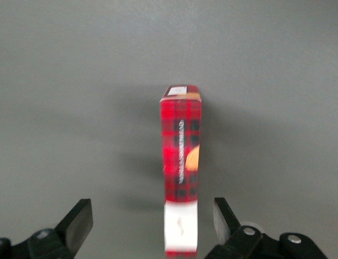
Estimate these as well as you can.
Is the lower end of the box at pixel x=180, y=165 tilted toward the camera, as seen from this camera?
nope
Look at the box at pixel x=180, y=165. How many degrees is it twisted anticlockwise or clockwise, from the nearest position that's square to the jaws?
anticlockwise by 1 deg
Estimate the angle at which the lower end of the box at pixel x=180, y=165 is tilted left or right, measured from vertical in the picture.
0 deg
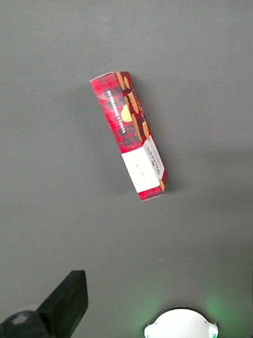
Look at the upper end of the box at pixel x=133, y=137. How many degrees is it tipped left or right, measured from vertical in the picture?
left by 21 deg
